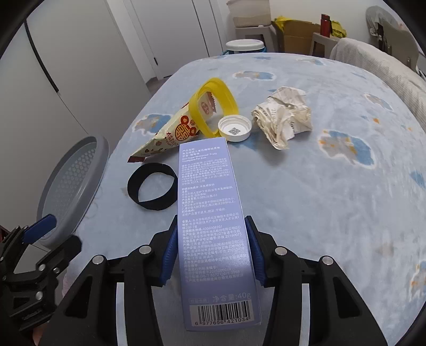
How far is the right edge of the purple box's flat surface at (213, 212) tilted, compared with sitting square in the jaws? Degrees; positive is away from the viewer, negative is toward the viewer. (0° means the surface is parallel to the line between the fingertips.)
-6
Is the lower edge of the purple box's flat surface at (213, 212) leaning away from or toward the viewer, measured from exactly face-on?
toward
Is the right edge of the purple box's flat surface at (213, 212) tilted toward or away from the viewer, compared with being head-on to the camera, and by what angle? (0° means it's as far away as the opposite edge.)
toward by 6°
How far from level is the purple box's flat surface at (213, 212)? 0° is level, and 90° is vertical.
7°
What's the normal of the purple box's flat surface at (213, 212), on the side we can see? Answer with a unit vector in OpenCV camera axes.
(-0.11, -0.63, -0.77)
